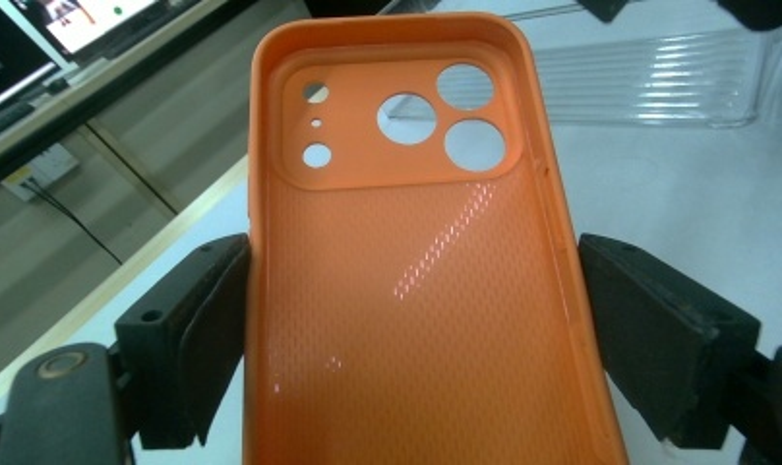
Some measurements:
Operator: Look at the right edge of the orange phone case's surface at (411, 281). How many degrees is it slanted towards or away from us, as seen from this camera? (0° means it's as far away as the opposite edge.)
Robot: 6° away from us
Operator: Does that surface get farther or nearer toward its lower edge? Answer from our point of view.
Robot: Nearer
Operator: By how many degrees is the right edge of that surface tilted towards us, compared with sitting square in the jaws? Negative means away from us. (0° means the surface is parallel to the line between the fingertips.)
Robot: 0
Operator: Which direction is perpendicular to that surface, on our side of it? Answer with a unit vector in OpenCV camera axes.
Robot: x=0.05, y=-0.33, z=-0.94
